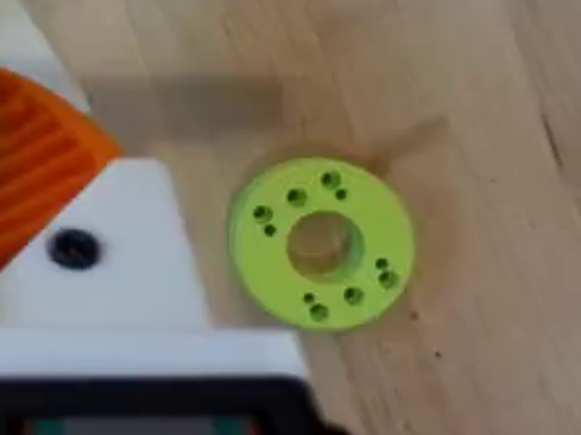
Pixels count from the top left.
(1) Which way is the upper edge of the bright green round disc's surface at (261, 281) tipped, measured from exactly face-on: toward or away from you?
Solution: Toward me
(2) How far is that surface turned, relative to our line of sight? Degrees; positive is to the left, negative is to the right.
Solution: -14
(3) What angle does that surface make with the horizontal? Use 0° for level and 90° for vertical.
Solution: 1 deg
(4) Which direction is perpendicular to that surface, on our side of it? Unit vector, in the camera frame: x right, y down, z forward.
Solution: x=0.28, y=0.19, z=-0.94
